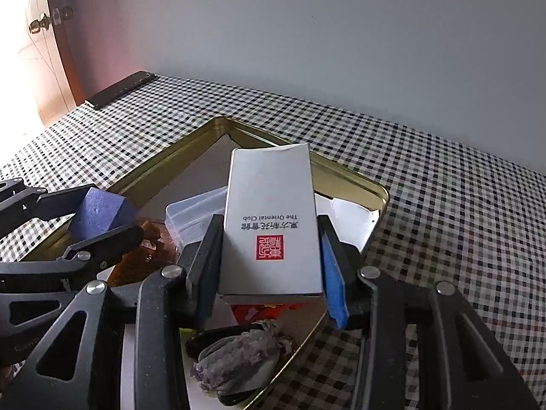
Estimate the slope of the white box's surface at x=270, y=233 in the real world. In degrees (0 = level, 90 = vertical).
21 degrees.
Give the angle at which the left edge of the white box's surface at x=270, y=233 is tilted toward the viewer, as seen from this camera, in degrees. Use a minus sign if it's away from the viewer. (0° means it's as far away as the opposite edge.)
-6
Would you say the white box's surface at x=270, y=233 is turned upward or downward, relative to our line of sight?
Upward.
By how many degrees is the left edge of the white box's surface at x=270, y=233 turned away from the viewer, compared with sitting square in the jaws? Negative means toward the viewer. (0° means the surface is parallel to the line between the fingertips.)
6
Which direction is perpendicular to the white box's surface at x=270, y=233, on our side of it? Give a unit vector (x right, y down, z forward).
(-0.09, -0.32, -0.94)
